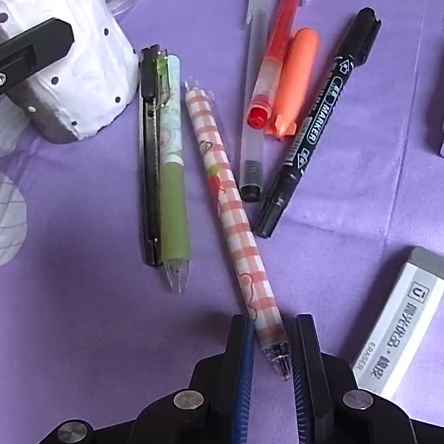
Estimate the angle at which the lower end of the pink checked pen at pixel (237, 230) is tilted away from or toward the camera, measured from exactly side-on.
30° toward
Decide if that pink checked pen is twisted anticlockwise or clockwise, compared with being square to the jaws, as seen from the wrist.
Anticlockwise
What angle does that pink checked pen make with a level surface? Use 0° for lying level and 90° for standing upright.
1°
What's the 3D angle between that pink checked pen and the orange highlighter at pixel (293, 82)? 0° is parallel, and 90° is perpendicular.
32°
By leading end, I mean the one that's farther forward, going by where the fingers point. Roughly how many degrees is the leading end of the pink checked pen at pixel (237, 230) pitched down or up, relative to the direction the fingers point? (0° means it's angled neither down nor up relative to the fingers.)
50° up
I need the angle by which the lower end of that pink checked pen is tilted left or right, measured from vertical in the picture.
18° right
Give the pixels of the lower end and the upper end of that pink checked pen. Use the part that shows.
(287, 379) and (191, 81)
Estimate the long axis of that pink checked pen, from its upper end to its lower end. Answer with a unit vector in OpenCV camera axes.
[0.26, 0.86, -0.45]
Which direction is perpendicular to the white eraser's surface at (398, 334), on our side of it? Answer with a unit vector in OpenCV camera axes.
[-0.27, -0.37, -0.89]
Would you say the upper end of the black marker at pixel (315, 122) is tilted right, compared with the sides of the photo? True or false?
True
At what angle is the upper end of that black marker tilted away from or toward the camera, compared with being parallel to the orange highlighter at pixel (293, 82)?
1° toward
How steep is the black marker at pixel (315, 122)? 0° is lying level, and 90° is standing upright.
1°
